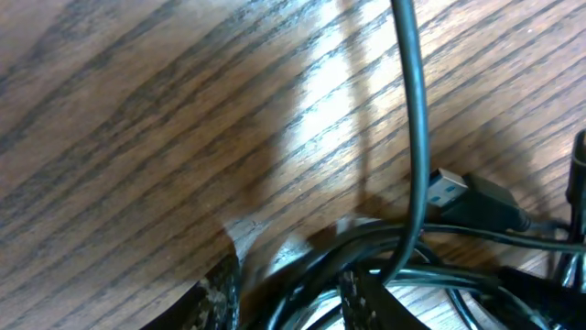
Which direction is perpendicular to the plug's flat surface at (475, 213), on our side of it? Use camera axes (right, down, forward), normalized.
(0.04, 0.60, -0.80)
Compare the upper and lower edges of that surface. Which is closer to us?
upper
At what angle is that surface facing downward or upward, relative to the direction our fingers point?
down by 11°
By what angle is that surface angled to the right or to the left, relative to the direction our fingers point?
right by 3°
